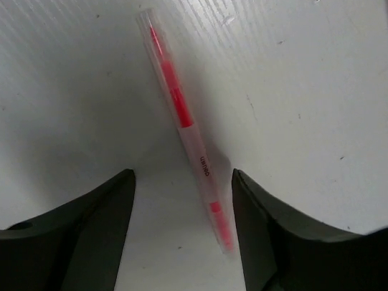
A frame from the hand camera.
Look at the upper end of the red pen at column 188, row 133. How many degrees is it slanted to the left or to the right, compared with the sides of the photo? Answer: 20 degrees to the left
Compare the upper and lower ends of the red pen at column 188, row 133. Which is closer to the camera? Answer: the upper end
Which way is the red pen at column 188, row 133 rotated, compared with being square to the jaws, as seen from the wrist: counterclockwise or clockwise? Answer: counterclockwise
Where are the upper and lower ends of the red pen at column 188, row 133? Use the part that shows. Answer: column 144, row 10 and column 231, row 250
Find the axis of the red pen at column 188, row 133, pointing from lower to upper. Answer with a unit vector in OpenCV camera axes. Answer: (-0.30, -0.83, -0.47)
